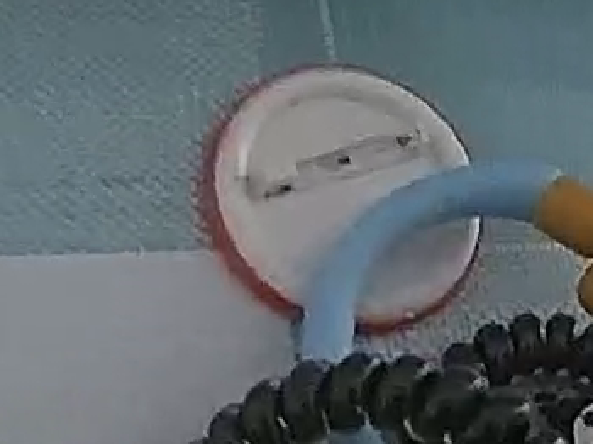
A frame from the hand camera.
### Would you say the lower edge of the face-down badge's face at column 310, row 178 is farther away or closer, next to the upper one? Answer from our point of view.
Closer.

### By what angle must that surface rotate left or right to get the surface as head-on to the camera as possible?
Turn it 18° left.

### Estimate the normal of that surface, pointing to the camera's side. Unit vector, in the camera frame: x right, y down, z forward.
[0.27, -0.38, -0.89]

